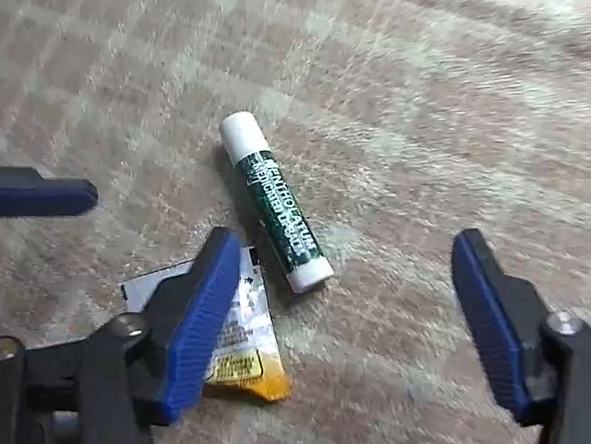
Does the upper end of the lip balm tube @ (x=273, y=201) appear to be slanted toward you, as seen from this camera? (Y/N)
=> N
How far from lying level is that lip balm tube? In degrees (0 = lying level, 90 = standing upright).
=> 1 deg
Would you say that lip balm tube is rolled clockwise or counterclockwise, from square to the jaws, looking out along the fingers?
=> Counterclockwise
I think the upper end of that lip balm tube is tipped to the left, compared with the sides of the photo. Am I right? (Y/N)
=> Y
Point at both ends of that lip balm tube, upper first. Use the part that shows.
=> (x=232, y=113) and (x=317, y=287)
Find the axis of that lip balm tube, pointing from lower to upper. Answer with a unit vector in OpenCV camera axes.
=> [-0.44, -0.87, 0.23]
